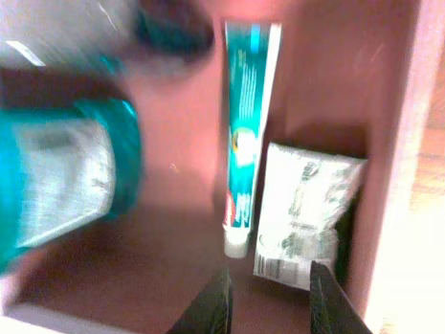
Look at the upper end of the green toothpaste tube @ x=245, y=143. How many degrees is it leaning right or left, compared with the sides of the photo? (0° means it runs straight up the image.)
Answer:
Right by 5 degrees
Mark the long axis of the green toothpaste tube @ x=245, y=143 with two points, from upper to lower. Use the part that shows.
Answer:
x=255, y=22 and x=235, y=258
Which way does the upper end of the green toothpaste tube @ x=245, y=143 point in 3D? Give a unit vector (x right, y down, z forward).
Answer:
(0.07, -0.99, -0.12)
